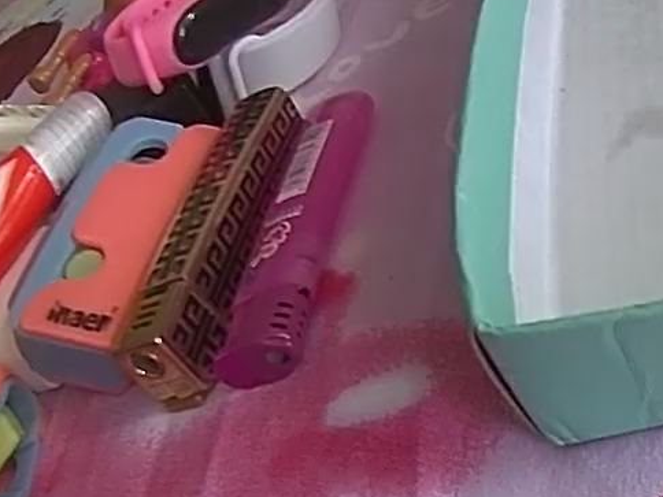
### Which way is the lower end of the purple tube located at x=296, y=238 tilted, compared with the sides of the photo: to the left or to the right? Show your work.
Ends: lower x=249, y=392; upper x=355, y=90
Result: Left

